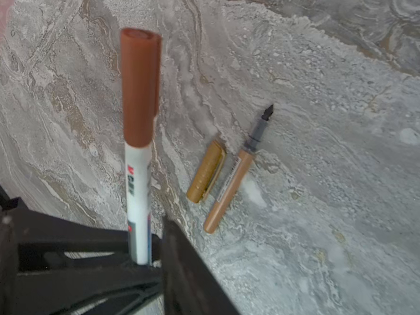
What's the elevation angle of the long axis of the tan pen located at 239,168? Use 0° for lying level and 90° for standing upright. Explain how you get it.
Ends: upper 271,105; lower 207,232
Axis, lower to upper (right, down, forward): [0.46, -0.85, -0.25]
Up: [-0.38, 0.06, -0.92]
Result: 0 degrees
